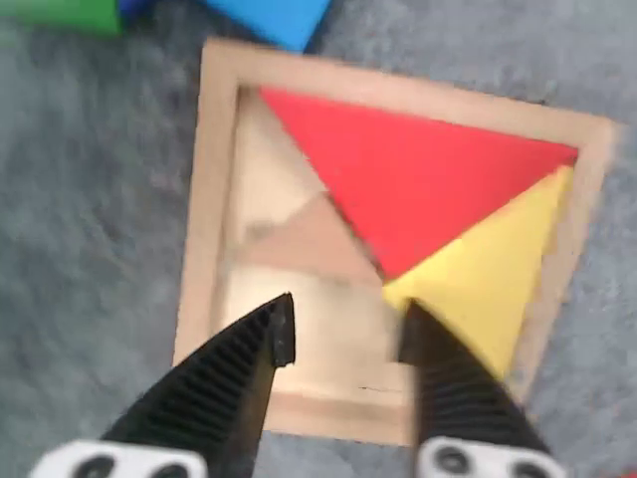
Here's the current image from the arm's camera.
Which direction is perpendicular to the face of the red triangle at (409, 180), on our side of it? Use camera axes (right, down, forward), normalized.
(0.06, 0.29, -0.96)
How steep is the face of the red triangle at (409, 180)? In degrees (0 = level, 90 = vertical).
1 deg
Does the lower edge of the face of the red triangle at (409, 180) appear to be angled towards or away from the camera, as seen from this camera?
away
